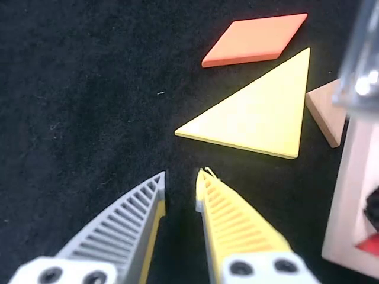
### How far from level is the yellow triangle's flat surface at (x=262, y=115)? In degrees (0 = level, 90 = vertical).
2°

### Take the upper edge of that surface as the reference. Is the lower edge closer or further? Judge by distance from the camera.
closer

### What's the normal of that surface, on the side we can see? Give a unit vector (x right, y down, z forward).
[0.06, -0.21, -0.98]

